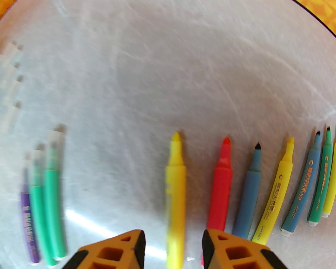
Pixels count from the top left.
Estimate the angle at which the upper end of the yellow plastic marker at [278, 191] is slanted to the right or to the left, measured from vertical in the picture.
17 degrees right
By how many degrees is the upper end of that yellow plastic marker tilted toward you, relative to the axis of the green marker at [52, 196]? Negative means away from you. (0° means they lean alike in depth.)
-10
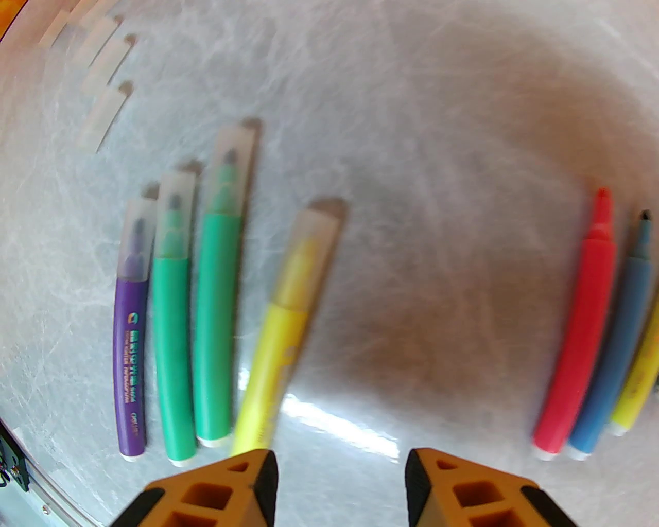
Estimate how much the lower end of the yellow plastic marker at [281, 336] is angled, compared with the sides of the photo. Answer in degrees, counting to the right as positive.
-17
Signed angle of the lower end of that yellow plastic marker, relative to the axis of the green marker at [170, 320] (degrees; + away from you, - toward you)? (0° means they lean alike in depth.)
2
